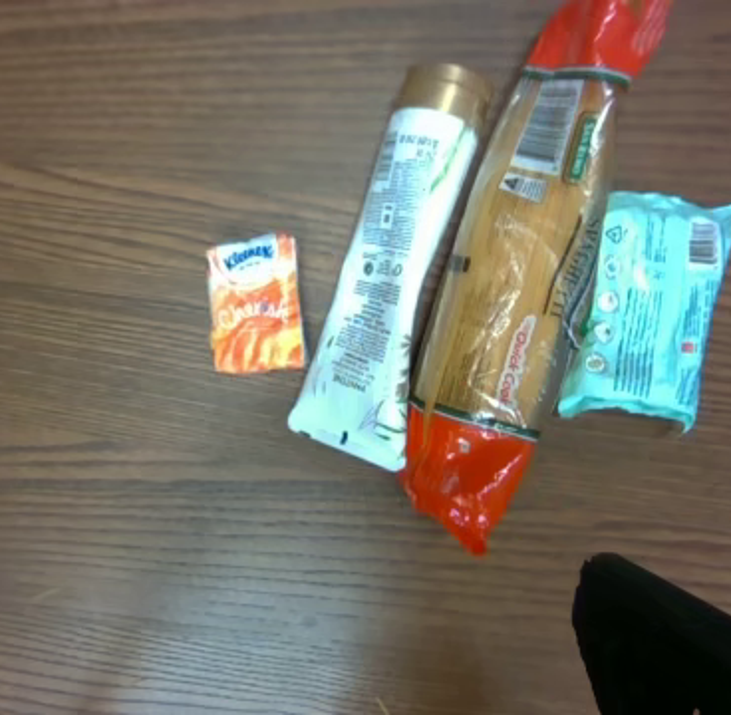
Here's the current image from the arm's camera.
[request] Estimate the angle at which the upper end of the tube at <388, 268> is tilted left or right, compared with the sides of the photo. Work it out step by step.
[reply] Ends: upper <450, 65>; lower <332, 452>
Result: 17 deg right
